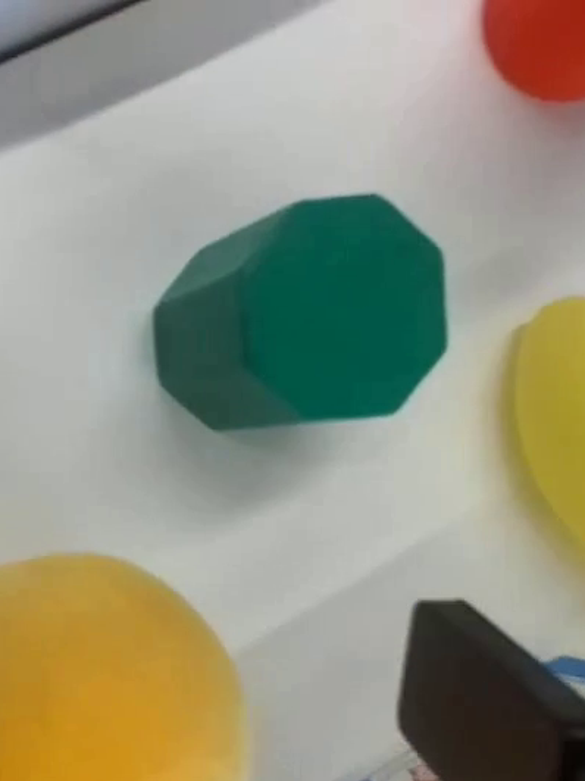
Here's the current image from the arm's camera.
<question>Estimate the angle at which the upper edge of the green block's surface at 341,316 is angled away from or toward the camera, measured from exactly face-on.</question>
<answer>6 deg away</answer>
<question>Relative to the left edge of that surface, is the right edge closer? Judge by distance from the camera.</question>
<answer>No</answer>
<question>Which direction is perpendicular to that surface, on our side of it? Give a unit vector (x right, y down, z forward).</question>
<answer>x=0.43, y=-0.03, z=-0.90</answer>
